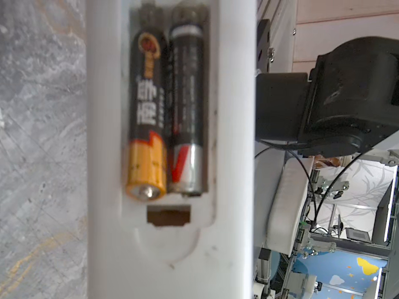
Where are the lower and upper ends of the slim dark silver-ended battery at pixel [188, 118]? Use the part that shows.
[189, 195] and [187, 22]

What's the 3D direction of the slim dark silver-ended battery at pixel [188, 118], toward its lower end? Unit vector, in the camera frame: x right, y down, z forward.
[0.03, 0.95, -0.32]

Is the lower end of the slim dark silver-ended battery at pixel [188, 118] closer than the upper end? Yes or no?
Yes.

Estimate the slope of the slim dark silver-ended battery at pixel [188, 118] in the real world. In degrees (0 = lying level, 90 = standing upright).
13°.

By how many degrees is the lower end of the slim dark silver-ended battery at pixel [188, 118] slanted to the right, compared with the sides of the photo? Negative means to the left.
1

